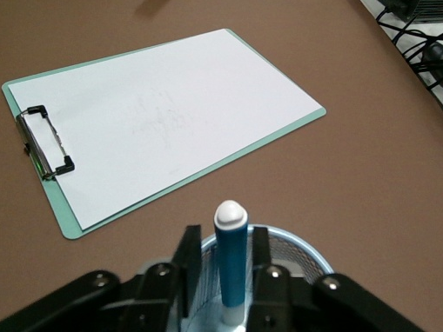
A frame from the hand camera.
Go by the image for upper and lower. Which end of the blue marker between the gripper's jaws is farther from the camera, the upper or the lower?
lower
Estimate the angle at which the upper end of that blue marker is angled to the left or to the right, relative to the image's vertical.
3° left
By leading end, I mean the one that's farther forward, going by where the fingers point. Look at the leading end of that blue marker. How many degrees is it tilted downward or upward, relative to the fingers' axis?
60° down
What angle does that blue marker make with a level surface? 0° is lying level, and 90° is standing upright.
78°
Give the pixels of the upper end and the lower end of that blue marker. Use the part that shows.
(229, 200) and (235, 326)
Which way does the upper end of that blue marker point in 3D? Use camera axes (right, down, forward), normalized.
x=-0.05, y=-0.73, z=-0.69
